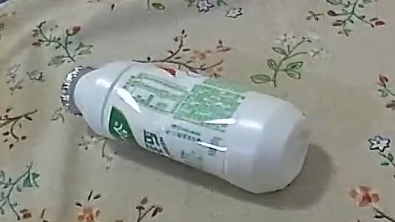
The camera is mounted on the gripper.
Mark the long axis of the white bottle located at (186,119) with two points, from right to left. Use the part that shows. (304,164) and (64,83)
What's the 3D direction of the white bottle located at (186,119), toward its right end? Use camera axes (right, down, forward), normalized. (0.83, 0.28, -0.49)
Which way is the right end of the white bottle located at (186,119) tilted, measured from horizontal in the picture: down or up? down
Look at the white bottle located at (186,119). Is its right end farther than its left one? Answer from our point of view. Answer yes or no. no
